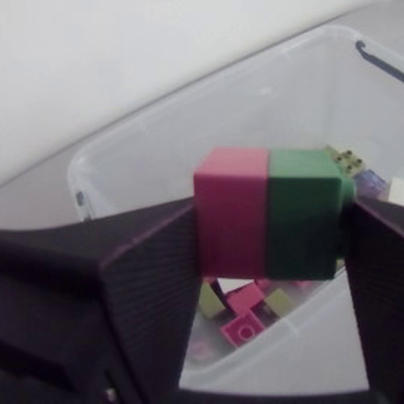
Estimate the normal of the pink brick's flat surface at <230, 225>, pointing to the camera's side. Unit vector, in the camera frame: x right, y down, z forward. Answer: (-0.21, 0.36, -0.91)
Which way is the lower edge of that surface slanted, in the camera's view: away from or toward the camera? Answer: Away
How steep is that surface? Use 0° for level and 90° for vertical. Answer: 52°
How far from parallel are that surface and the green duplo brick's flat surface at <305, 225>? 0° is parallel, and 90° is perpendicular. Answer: 2°
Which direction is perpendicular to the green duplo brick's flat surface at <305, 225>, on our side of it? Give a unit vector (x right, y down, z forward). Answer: (-0.24, 0.36, -0.90)
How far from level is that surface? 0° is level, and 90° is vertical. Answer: 52°
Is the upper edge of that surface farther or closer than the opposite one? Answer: Closer
